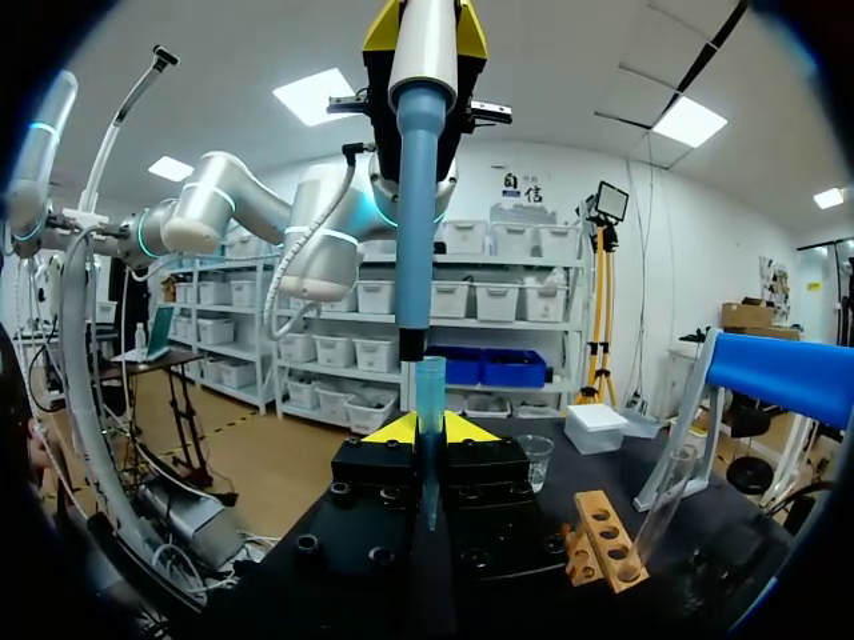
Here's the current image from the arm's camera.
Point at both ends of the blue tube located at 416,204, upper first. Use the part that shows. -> 422,82 and 413,328
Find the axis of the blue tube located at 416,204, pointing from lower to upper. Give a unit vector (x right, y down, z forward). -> [0.02, -1.00, -0.06]
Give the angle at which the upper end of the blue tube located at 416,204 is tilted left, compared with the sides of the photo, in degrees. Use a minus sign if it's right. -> -2
